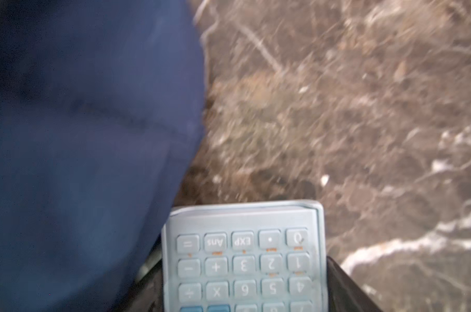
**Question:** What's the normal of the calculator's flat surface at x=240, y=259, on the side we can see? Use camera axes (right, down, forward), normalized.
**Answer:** x=0.01, y=-0.10, z=-1.00

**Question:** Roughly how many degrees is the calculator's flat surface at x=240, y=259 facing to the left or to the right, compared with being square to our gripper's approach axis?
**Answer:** 3 degrees right.

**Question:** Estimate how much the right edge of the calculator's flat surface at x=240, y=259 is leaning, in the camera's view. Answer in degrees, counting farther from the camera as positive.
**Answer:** 2

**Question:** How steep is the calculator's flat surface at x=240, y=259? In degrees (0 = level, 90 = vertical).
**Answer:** 4 degrees.

